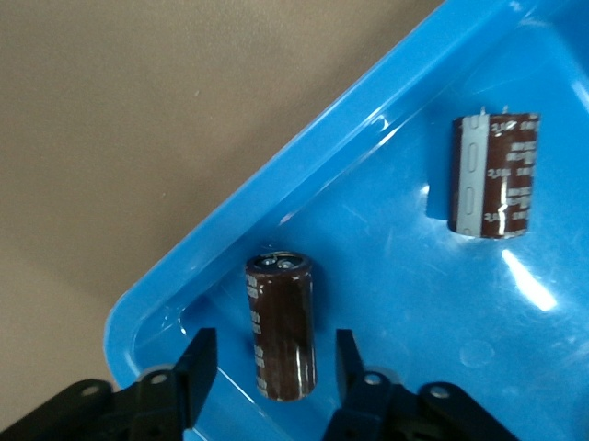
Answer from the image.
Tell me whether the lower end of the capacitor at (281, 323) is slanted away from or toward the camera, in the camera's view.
away from the camera
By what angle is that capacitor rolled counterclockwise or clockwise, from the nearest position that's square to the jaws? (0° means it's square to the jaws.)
2 degrees counterclockwise
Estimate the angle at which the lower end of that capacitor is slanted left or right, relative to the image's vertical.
4 degrees right
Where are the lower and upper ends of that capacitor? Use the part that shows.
(287, 401) and (276, 252)
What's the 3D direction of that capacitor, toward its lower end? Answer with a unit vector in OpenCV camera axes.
x=0.06, y=0.98, z=0.21
